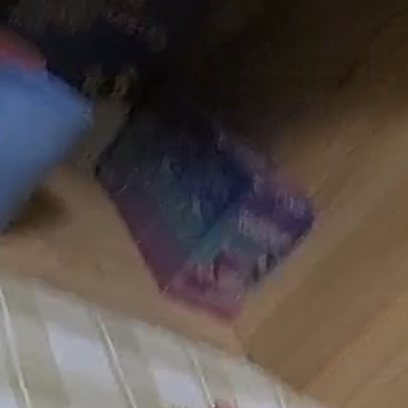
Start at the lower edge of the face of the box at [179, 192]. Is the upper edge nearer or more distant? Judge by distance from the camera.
More distant.
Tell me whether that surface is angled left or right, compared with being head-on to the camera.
Left.
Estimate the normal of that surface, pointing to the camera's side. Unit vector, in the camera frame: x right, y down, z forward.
x=-0.73, y=-0.36, z=-0.57
